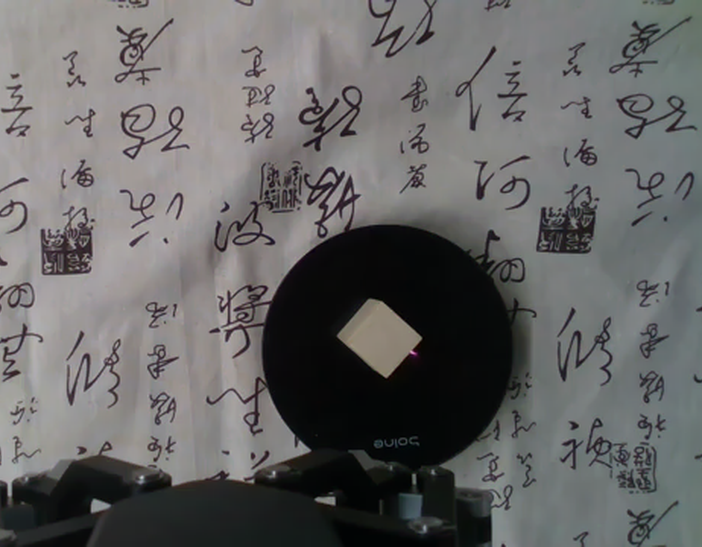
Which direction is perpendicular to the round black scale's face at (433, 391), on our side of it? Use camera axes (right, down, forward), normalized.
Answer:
x=0.24, y=0.06, z=-0.97
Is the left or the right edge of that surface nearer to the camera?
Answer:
the left edge
